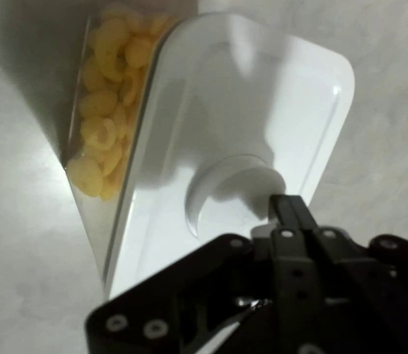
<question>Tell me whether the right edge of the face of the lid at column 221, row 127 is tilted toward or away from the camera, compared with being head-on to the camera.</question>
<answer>Away</answer>
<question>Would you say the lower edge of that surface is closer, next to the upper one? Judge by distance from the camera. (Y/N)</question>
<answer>N</answer>
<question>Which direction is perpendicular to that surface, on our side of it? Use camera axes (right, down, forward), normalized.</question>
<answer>[0.38, 0.45, -0.81]</answer>
